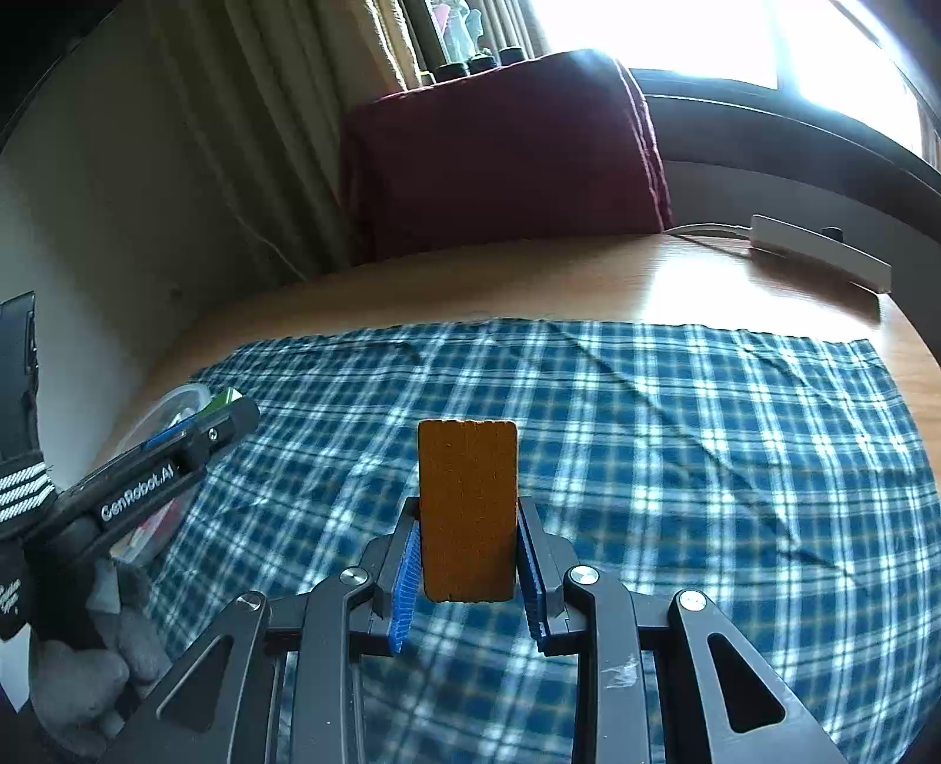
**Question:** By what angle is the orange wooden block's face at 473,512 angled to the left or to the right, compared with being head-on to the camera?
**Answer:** left by 1 degree

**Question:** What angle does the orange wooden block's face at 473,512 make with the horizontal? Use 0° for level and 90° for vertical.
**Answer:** 43 degrees

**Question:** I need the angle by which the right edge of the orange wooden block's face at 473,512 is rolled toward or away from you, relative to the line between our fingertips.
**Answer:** toward by 1 degree

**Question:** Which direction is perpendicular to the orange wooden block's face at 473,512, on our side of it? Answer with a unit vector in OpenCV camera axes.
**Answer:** (-0.03, -0.11, -0.99)

